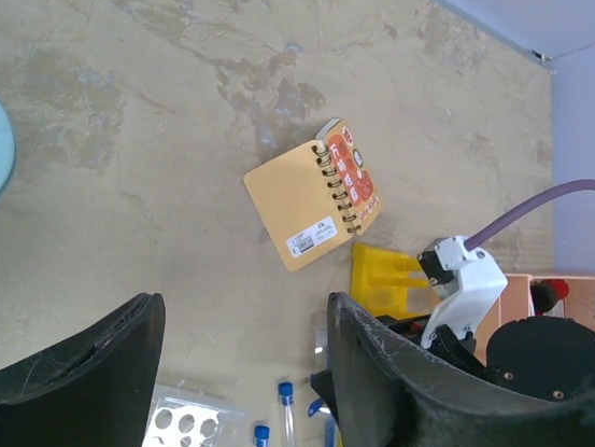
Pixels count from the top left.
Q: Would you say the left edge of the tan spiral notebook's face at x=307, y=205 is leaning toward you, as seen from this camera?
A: Yes.
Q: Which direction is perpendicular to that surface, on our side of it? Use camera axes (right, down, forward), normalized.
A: (0.32, 0.16, -0.93)
